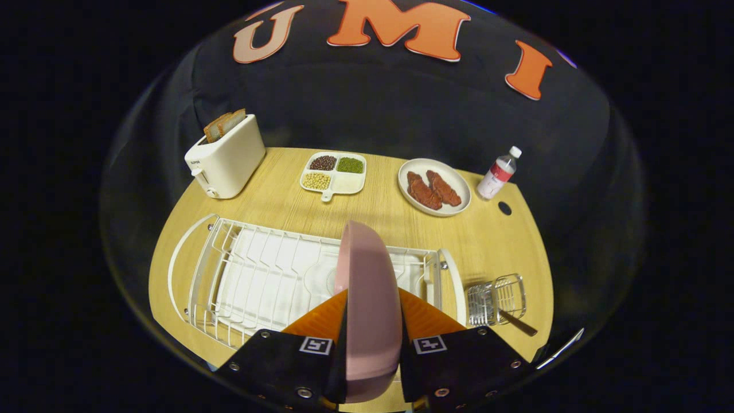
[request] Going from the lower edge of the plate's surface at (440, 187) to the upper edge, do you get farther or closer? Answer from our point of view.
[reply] farther
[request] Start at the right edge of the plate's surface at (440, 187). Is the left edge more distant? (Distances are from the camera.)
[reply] no
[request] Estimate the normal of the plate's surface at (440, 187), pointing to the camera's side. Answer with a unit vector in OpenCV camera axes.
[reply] [0.10, -0.58, -0.81]
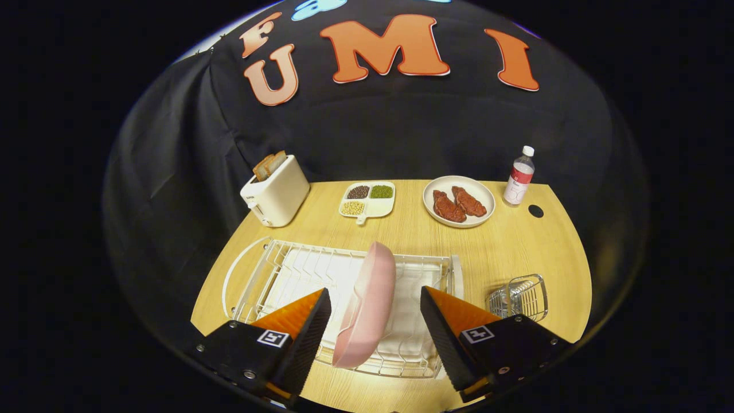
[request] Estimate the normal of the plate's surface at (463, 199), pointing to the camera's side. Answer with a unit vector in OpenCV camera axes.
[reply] [-0.20, -0.70, -0.69]
